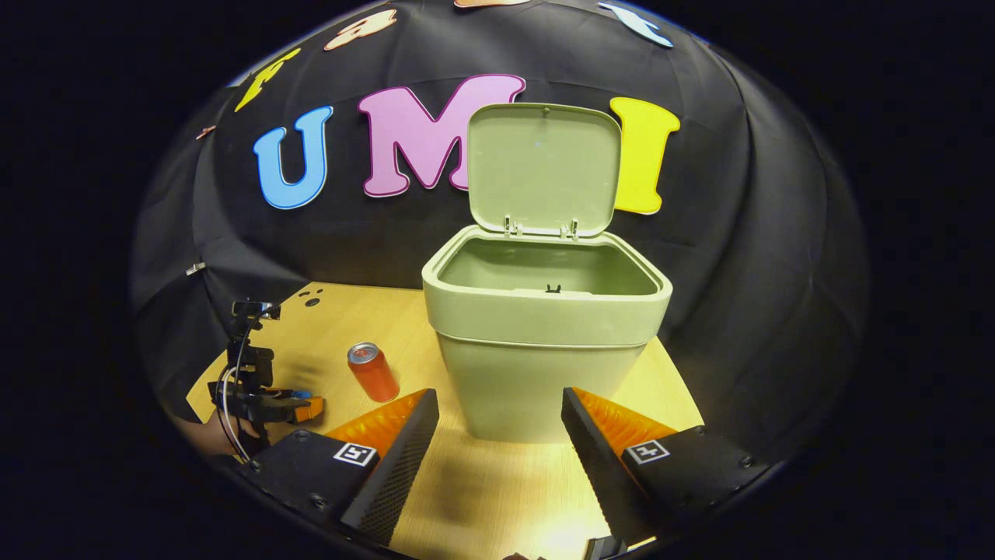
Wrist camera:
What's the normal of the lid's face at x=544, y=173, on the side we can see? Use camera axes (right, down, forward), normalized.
(-0.10, 0.52, -0.85)
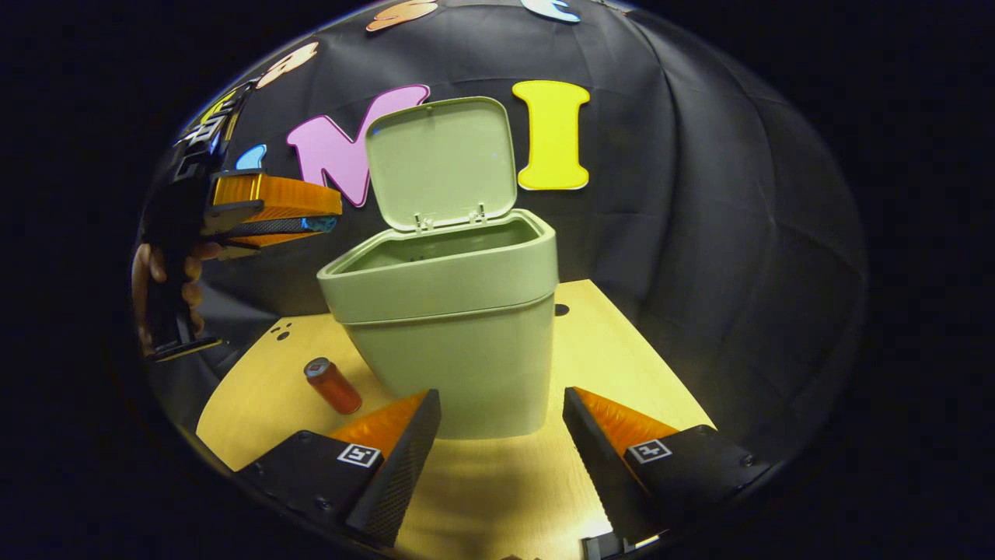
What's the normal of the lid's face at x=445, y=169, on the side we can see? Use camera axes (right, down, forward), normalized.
(0.08, 0.48, -0.87)
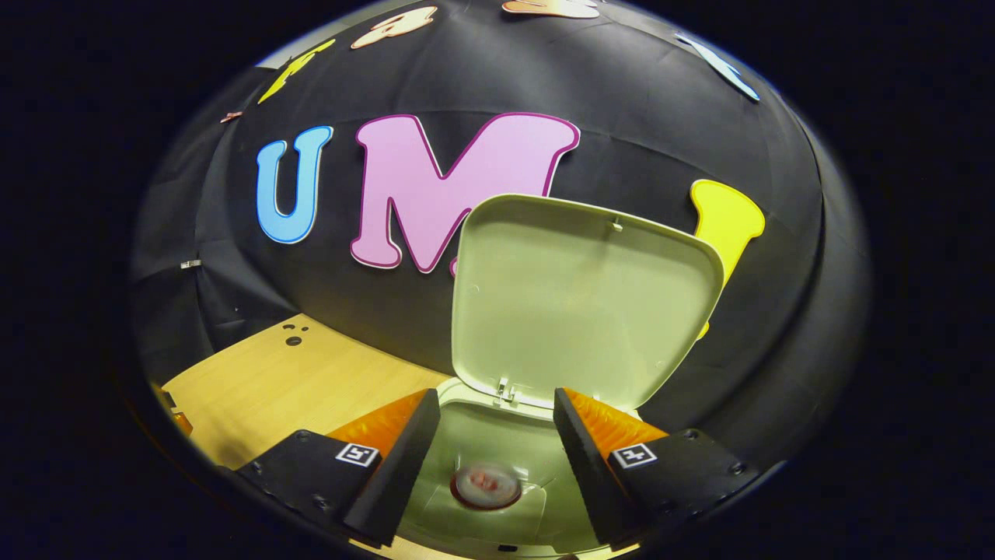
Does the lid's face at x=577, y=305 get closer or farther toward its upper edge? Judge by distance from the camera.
closer
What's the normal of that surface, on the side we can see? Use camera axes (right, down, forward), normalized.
(-0.24, 0.33, -0.91)
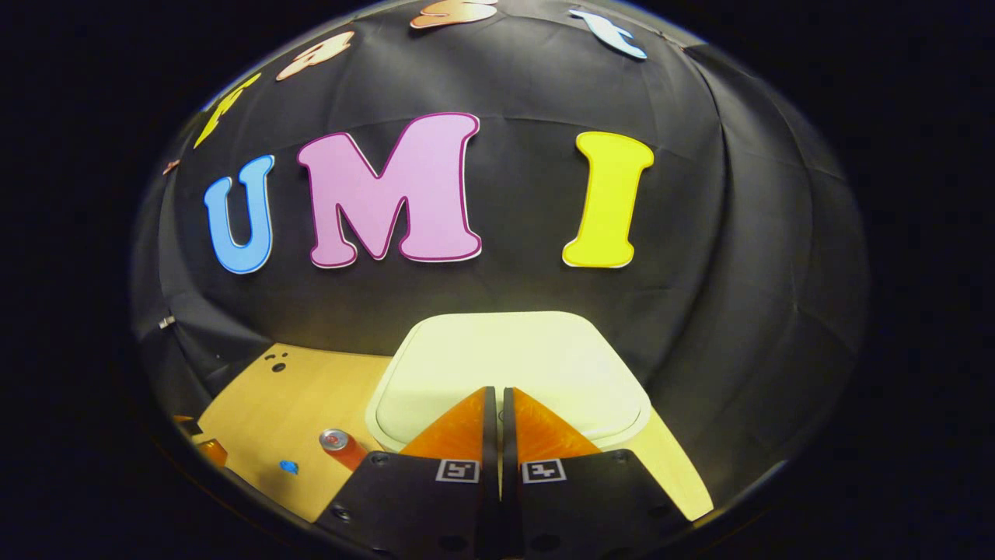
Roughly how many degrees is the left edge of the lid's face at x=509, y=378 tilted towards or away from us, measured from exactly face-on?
0 deg
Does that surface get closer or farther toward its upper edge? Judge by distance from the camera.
farther
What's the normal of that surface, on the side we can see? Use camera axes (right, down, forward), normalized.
(-0.02, -0.96, -0.29)
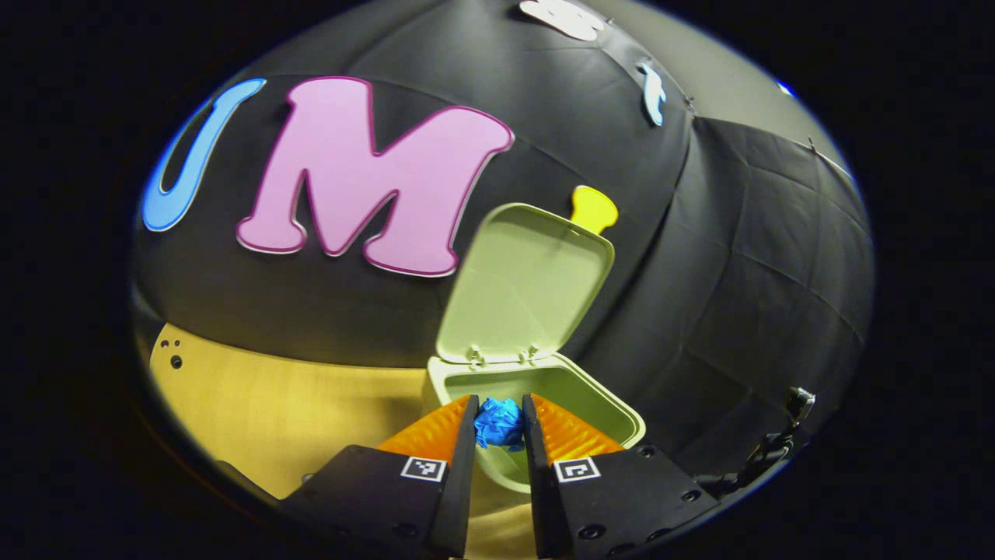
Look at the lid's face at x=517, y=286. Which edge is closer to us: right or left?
left
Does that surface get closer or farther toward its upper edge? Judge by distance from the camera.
closer
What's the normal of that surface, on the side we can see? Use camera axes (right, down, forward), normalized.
(0.43, 0.40, -0.81)
